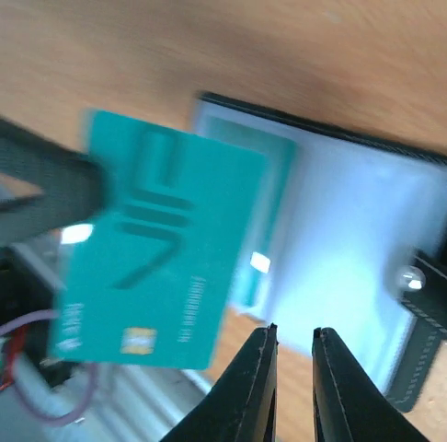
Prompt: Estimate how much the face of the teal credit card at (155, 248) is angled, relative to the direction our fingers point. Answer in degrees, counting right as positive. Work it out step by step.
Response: Normal (right, down, forward): (0.03, 0.32, -0.95)
Fingers: (0.18, -0.44, 0.88)
Result: 13

